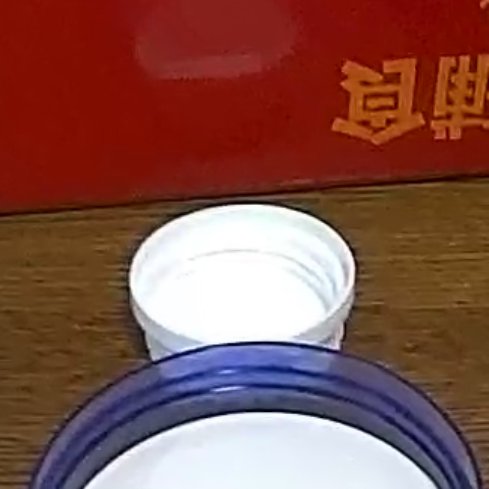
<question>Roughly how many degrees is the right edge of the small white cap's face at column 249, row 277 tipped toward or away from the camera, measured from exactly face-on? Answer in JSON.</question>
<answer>{"direction": "toward", "degrees": 2}</answer>
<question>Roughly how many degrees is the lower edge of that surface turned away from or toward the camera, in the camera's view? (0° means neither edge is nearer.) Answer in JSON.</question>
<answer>{"direction": "toward", "degrees": 49}</answer>
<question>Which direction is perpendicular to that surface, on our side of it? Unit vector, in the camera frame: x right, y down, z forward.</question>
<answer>(-0.03, -0.77, -0.64)</answer>
